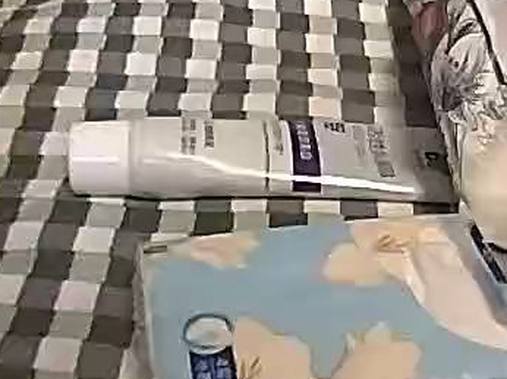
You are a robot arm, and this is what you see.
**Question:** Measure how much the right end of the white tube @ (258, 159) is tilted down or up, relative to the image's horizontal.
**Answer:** Down by 1°.

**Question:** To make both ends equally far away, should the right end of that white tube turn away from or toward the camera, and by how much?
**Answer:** Turn it toward the camera by 5°.

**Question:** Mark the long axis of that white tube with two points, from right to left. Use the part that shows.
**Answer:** (451, 168) and (65, 158)

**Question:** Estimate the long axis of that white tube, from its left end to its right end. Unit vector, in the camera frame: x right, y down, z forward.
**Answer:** x=1.00, y=0.02, z=0.08

